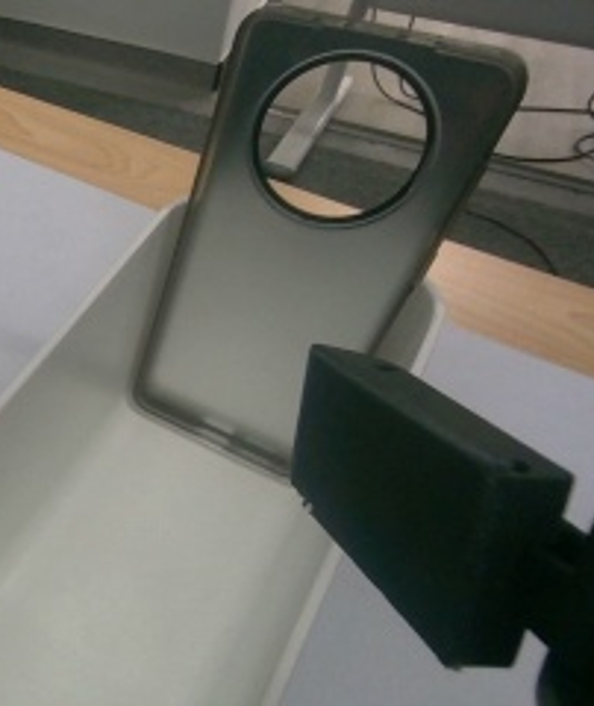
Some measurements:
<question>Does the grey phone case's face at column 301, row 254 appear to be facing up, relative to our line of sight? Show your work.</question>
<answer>Normal (right, down, forward): x=-0.18, y=0.49, z=-0.85
Result: Nope</answer>
